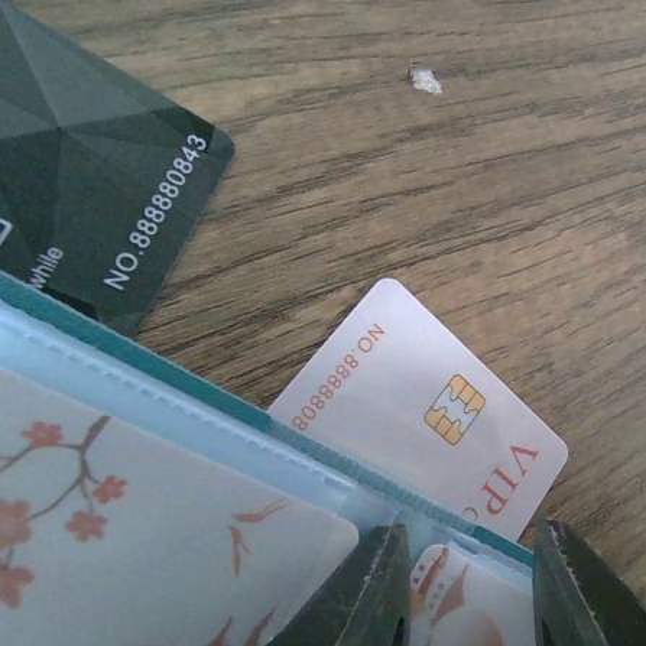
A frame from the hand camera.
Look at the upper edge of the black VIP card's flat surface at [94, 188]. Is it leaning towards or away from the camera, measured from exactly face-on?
away

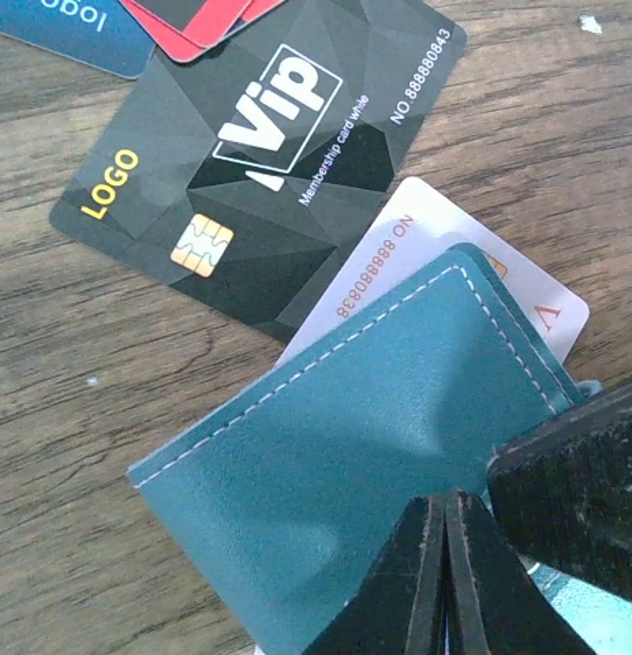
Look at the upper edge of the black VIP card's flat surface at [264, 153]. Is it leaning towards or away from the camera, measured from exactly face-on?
away

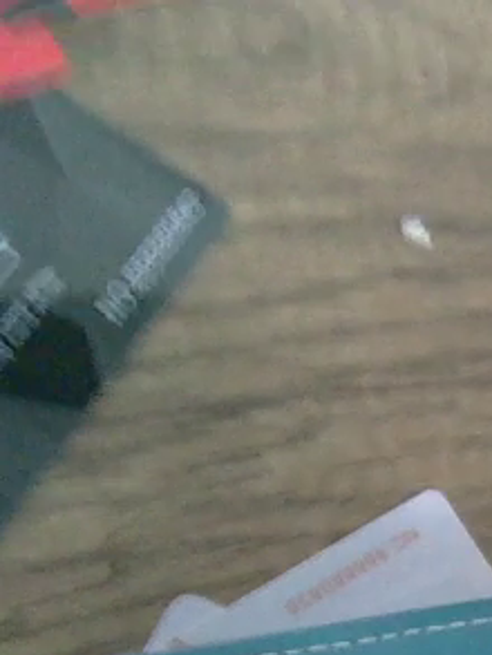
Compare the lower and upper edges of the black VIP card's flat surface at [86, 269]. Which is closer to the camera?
lower

